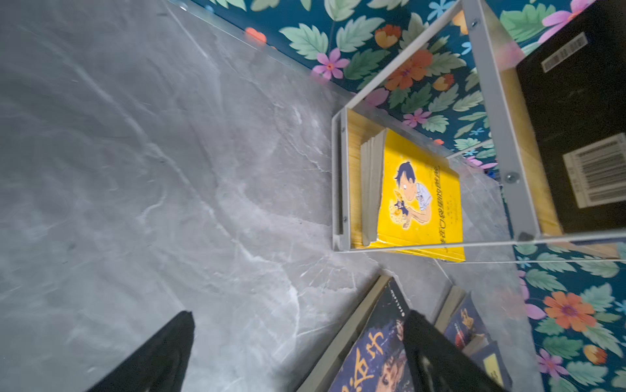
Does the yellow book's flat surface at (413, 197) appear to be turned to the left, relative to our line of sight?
No

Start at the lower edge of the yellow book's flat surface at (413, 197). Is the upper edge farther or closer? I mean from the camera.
Farther

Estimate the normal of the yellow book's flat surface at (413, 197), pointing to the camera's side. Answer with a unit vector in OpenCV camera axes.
(0.57, -0.12, -0.82)

